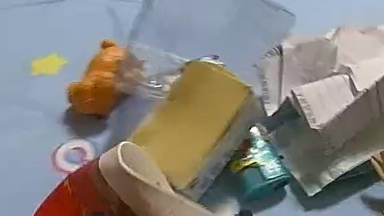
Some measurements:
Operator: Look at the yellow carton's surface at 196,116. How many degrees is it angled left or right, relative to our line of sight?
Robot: left by 30 degrees
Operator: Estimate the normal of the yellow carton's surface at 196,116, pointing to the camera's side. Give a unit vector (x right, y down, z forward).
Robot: x=-0.48, y=-0.33, z=-0.81
